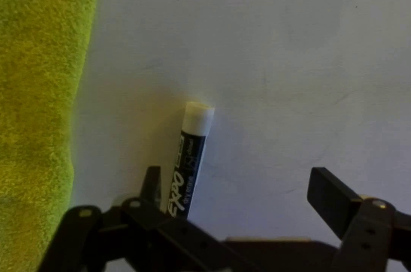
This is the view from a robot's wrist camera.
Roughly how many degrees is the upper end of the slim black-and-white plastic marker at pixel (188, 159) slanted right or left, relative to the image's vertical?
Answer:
14 degrees right.
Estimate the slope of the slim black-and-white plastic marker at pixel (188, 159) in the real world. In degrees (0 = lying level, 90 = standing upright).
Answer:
2 degrees.
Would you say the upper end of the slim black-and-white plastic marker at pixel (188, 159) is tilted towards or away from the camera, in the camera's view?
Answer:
Towards.
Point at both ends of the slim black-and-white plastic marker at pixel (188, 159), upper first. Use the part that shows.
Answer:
(202, 103) and (174, 216)
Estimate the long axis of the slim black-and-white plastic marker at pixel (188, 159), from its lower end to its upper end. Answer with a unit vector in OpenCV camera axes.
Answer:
(0.24, -0.94, -0.24)
